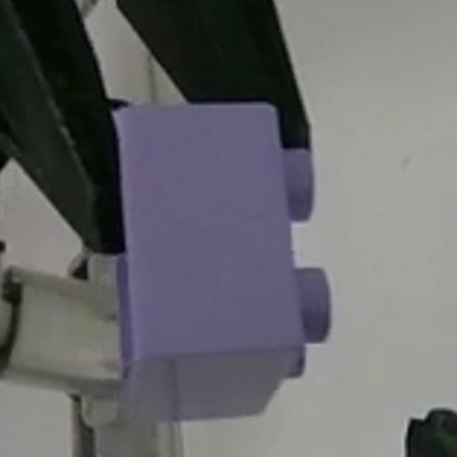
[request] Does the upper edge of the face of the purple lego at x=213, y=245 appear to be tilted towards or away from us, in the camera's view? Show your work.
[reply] Normal (right, down, forward): (0.11, -0.35, -0.93)
Result: Away from us.
